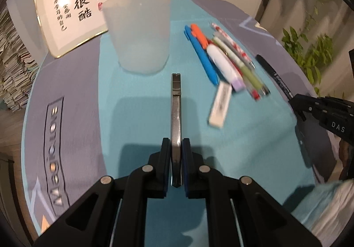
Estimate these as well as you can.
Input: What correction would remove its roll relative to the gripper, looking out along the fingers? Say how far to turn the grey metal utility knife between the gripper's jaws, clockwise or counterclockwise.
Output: 0 deg.
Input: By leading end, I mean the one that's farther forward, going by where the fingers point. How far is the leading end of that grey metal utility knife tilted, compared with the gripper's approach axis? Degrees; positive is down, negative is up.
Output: -55
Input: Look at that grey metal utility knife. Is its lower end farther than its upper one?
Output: No.
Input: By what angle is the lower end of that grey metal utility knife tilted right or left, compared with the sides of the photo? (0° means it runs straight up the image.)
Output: 0 deg.
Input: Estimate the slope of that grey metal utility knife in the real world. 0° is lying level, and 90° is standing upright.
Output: 8 deg.
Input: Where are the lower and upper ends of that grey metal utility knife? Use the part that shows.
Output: 175,187 and 176,73
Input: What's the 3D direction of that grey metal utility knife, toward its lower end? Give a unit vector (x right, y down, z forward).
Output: [0.00, 0.97, -0.23]
